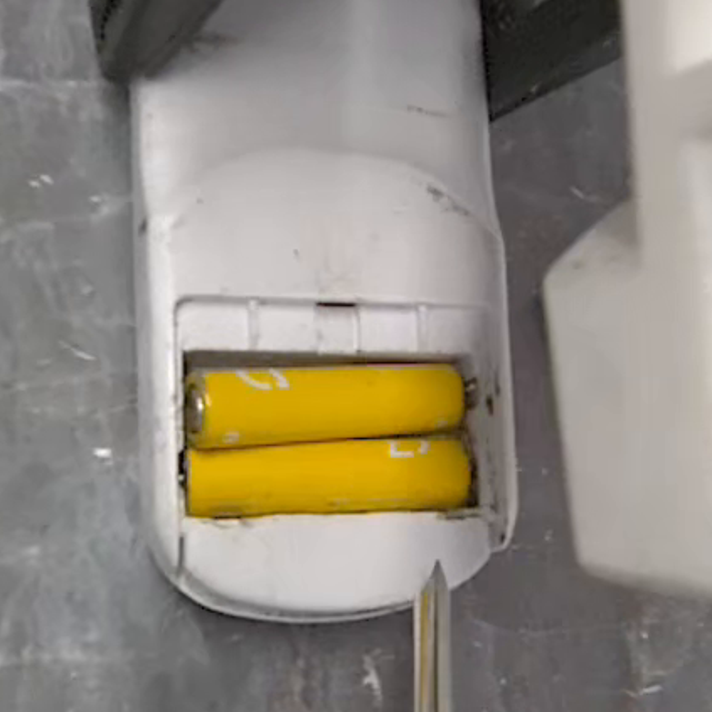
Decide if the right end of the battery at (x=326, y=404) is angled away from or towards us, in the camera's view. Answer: Away from us
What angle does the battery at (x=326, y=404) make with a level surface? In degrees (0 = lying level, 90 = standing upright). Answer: 15 degrees
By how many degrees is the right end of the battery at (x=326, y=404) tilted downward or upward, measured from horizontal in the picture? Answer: Upward by 3 degrees
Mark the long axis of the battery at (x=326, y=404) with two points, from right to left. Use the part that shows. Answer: (x=464, y=397) and (x=186, y=412)
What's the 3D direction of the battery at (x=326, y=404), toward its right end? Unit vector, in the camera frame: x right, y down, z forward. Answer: (0.95, -0.04, 0.30)
